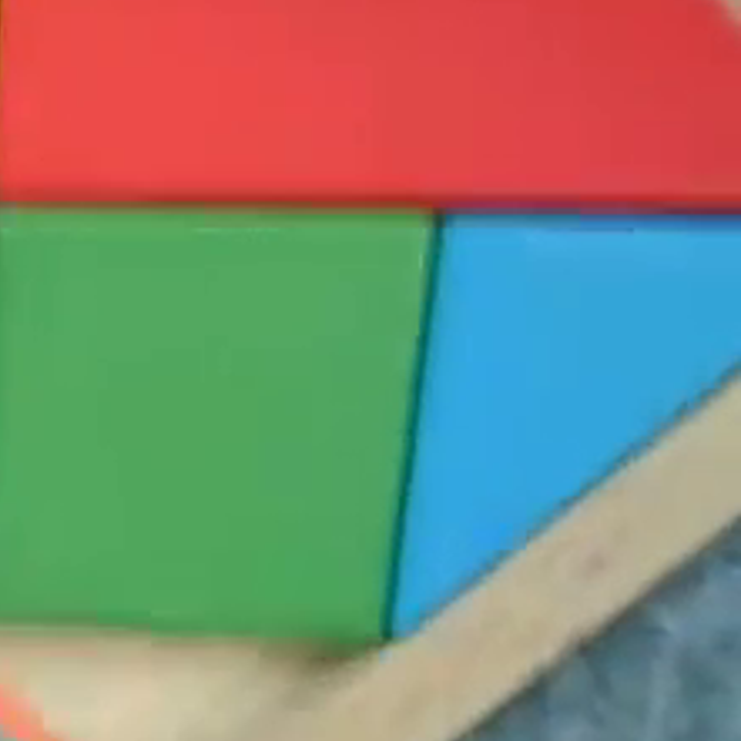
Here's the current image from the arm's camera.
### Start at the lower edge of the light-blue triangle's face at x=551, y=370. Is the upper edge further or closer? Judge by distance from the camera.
closer

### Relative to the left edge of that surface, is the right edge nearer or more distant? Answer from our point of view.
more distant

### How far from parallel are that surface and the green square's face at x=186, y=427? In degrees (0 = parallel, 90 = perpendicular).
3 degrees

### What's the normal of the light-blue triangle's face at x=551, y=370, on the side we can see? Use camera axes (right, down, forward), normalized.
[0.25, 0.17, -0.95]

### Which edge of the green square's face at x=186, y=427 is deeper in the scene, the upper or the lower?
lower

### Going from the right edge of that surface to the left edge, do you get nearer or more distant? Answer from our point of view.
nearer

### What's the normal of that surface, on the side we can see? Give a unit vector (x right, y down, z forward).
[0.29, 0.21, -0.93]

